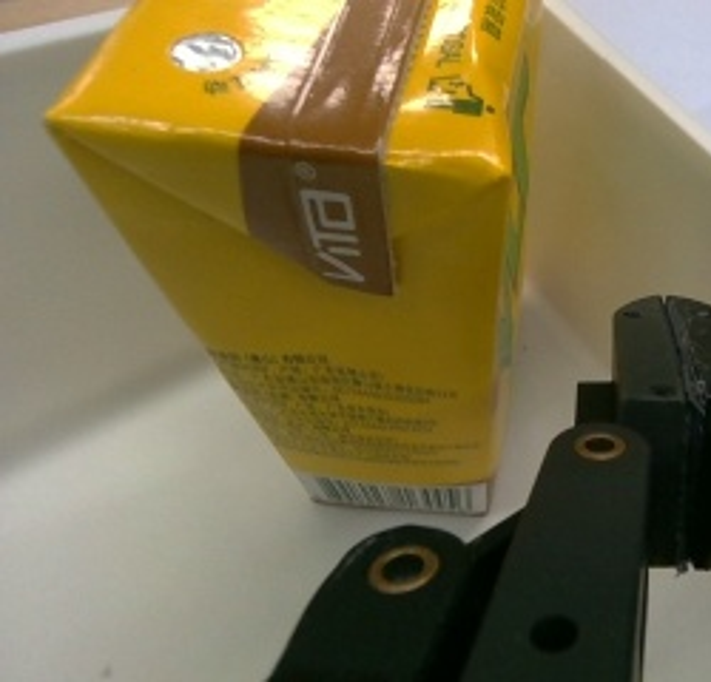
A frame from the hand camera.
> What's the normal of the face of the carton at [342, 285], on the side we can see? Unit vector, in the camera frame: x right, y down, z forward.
x=-0.21, y=0.84, z=-0.50
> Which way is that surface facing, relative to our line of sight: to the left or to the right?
Left
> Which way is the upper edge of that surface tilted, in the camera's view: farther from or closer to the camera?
Closer
